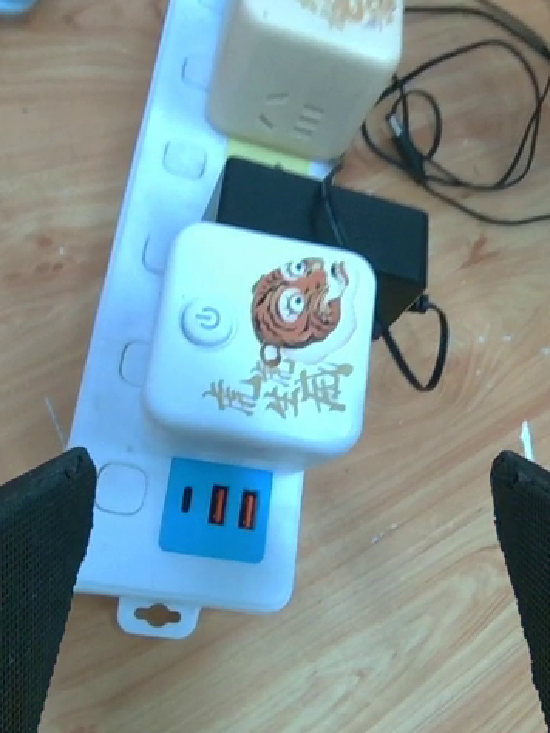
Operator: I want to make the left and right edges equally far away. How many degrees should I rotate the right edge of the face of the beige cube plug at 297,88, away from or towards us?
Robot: Turn it away from us by 5 deg
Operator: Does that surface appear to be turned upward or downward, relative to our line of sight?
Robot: Down
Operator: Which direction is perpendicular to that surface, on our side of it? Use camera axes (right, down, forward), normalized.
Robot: [-0.08, 0.92, -0.39]
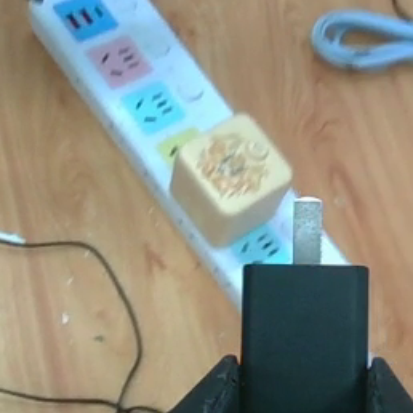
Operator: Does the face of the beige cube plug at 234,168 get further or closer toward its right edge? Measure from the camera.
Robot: Further
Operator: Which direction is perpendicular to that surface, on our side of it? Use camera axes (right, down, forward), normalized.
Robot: [0.13, -0.42, -0.90]
